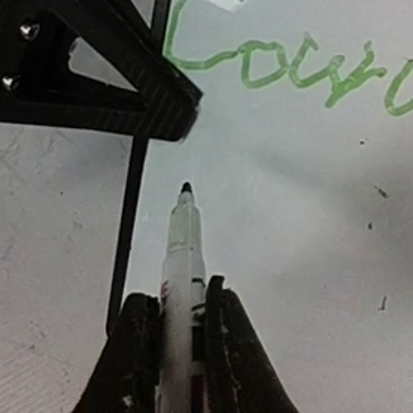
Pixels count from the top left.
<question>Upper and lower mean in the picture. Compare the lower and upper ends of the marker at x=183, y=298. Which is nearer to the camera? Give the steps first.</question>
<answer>Ends: lower x=180, y=412; upper x=186, y=184
Axis, upper to lower (right, down, forward): (0.02, 0.48, -0.88)
Result: Lower.</answer>
